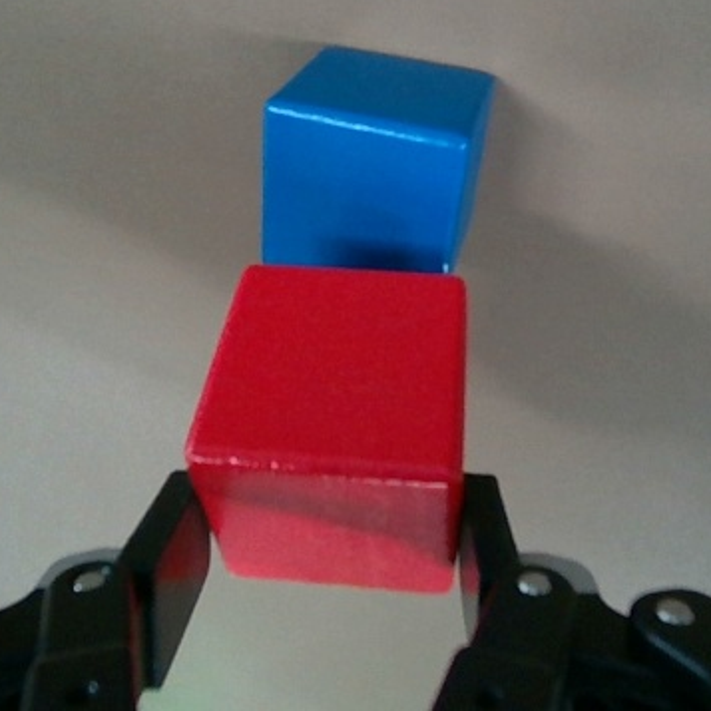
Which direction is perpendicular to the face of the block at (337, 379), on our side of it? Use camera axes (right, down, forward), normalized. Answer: [-0.03, -0.65, -0.76]
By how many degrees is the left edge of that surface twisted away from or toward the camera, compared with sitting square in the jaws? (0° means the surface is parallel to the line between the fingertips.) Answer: 0°.
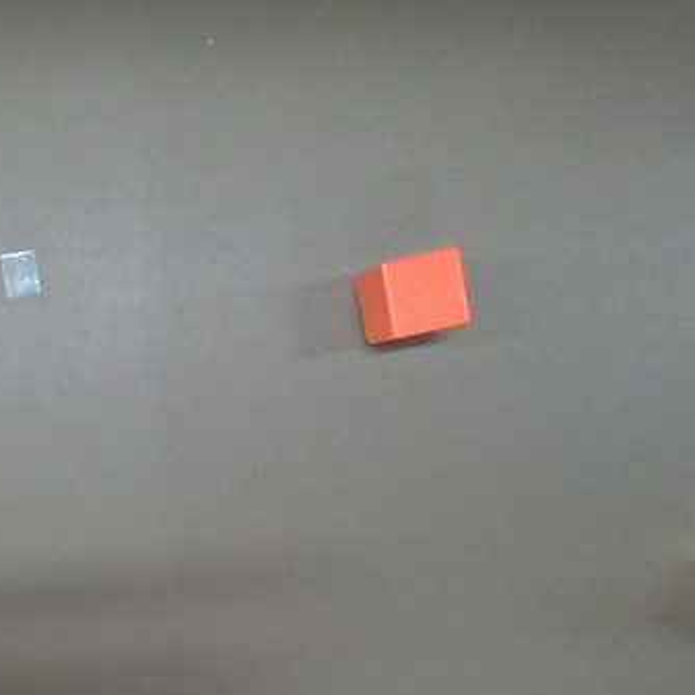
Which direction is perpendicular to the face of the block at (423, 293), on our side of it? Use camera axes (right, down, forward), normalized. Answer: [0.28, -0.07, -0.96]
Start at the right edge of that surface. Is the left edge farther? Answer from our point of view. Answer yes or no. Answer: No.
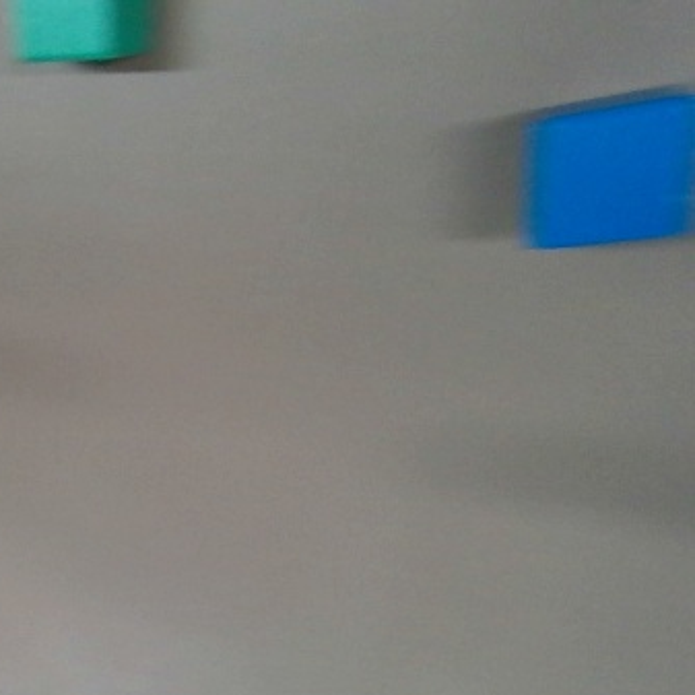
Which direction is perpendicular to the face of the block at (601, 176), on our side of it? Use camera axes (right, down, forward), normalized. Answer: [-0.21, 0.29, -0.94]
